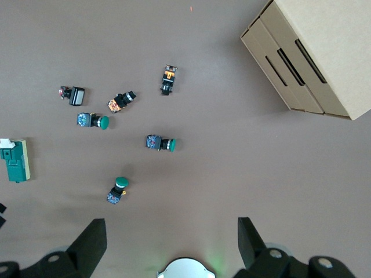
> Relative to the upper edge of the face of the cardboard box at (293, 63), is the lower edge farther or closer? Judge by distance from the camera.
Farther.
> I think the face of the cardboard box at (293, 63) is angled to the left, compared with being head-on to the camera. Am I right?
Yep.
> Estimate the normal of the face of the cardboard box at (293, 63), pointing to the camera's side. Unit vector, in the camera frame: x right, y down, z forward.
x=-0.79, y=0.60, z=0.14
